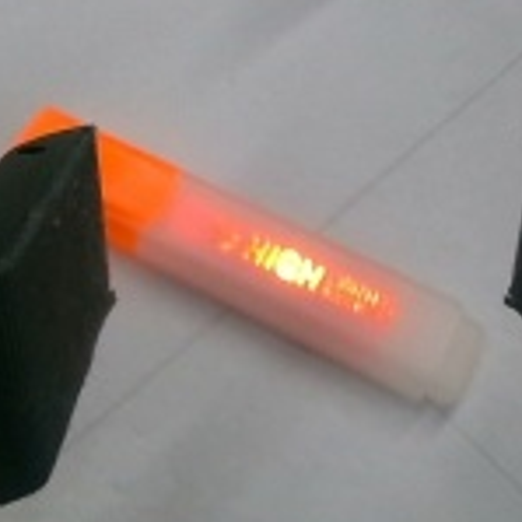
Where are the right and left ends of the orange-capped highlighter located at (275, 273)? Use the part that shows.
(473, 373) and (79, 173)
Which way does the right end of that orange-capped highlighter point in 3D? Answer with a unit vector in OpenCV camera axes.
(0.88, 0.45, -0.13)
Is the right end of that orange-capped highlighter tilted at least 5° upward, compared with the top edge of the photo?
Nope
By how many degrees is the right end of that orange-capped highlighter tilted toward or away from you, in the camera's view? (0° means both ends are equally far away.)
7° toward
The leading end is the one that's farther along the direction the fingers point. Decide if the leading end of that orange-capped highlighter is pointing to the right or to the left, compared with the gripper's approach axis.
Left
